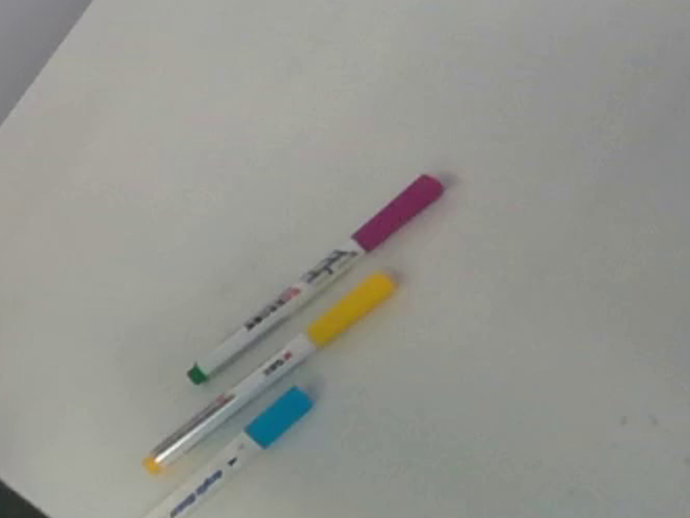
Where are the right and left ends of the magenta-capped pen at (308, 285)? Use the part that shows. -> (437, 180) and (192, 379)
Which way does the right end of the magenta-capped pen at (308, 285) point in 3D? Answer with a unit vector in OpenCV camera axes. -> [0.75, -0.67, 0.00]
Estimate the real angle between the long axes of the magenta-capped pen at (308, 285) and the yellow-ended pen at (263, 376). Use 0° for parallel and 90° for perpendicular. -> 1 deg.
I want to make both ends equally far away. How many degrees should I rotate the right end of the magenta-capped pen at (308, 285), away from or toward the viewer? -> Turn it 2 deg away from the viewer.
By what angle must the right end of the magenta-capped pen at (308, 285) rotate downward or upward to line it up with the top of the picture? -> Turn it 39 deg downward.
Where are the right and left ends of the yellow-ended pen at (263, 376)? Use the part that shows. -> (390, 278) and (147, 467)
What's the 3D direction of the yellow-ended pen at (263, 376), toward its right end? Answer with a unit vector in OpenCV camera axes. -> [0.75, -0.67, -0.01]
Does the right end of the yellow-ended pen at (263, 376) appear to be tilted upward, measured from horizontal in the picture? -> Yep.
